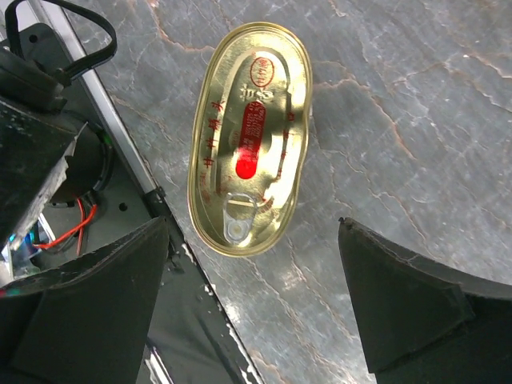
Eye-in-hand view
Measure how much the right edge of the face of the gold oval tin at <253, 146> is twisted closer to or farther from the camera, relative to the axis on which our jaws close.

1 degree closer

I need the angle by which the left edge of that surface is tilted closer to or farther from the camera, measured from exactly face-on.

2 degrees farther

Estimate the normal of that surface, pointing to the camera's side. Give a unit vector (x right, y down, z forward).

[-0.02, 0.00, -1.00]

